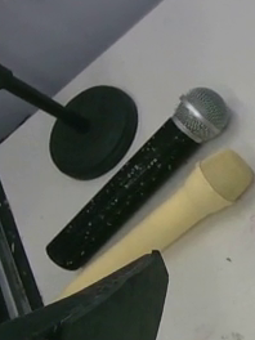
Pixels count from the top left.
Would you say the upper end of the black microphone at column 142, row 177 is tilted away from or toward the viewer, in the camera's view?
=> Toward the viewer
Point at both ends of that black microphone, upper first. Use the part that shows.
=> column 220, row 97 and column 57, row 264
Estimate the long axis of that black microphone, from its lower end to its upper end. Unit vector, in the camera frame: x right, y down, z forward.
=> (0.64, -0.70, -0.31)
